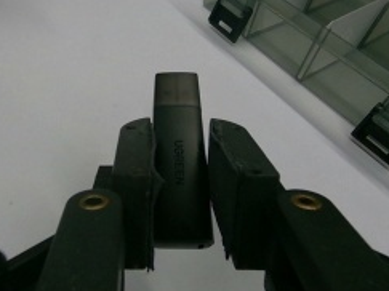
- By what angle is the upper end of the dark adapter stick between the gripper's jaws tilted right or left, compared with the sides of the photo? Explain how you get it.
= Ends: upper 175,73; lower 185,247
Result: left by 3 deg
